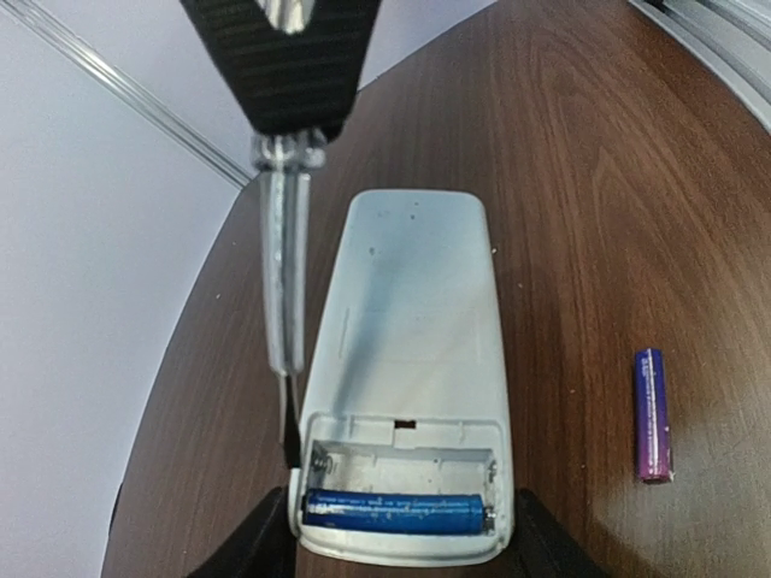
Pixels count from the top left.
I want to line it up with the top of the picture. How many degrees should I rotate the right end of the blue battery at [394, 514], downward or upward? turn it 3 degrees up
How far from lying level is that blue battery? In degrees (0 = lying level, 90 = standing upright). 39 degrees
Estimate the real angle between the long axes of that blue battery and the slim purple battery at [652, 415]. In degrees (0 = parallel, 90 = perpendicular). 85 degrees
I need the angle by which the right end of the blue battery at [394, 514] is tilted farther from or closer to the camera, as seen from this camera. 2 degrees closer
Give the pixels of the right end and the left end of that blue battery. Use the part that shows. [485, 515] and [304, 506]
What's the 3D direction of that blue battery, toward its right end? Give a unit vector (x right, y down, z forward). (1.00, 0.03, -0.07)
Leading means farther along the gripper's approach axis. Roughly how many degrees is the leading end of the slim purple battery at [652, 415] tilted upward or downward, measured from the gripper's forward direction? 36 degrees up
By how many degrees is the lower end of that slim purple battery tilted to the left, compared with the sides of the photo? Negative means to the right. -4
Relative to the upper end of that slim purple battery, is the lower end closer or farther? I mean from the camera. closer
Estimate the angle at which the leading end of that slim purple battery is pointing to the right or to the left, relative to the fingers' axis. 10 degrees right
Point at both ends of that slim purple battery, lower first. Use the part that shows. [654, 482] and [645, 349]
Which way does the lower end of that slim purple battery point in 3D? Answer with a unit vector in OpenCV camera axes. (-0.16, 0.84, -0.52)
